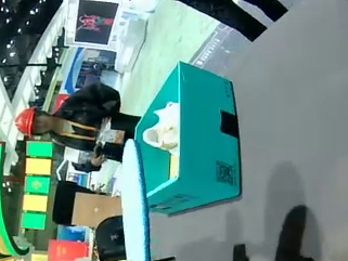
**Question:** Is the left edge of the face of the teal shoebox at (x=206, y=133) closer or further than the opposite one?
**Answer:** closer

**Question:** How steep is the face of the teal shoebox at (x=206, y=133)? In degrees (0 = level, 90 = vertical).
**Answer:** 90°

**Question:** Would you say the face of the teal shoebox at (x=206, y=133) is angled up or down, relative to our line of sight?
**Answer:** up

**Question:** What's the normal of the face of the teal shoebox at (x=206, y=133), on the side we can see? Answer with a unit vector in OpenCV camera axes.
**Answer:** x=0.42, y=-0.44, z=-0.79

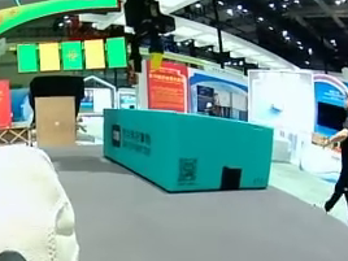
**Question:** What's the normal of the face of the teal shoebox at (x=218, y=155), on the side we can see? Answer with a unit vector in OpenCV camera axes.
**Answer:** x=0.55, y=0.11, z=-0.82

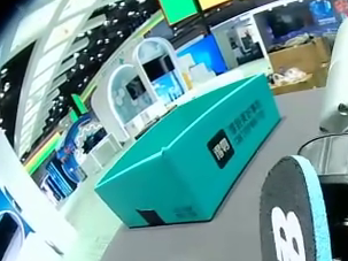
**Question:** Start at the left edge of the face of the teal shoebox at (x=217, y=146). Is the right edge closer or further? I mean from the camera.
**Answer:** further

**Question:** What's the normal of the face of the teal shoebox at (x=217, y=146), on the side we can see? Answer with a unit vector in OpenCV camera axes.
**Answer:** x=0.61, y=-0.24, z=-0.76

